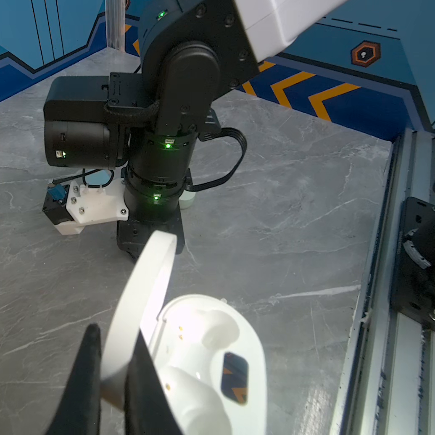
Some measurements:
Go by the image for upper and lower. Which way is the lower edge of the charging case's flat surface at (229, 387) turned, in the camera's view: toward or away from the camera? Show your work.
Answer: Normal (right, down, forward): x=0.40, y=-0.74, z=-0.55
Result: Toward the camera
